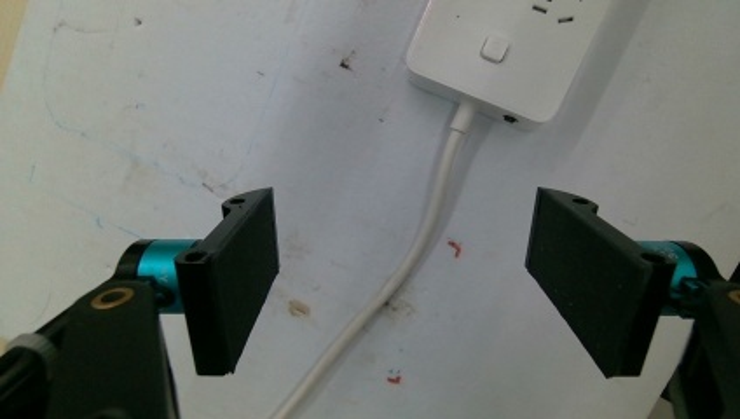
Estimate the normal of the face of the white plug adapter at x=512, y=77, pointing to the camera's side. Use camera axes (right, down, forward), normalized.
[-0.15, 0.05, -0.99]
